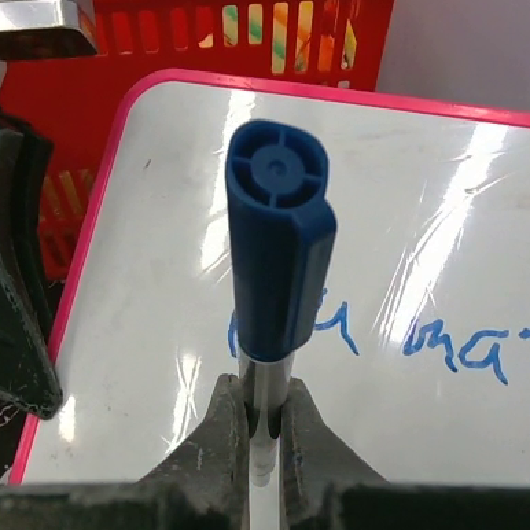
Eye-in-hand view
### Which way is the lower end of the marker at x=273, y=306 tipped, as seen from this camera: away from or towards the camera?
away

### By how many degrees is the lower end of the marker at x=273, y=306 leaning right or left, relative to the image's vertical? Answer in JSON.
{"direction": "left", "degrees": 4}

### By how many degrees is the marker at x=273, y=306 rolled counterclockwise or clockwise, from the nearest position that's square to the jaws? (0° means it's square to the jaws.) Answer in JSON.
{"direction": "clockwise", "degrees": 3}

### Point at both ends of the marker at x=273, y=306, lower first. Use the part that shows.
x=260, y=485 and x=287, y=123

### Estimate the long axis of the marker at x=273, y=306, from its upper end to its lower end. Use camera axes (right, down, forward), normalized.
x=-0.02, y=0.58, z=0.82

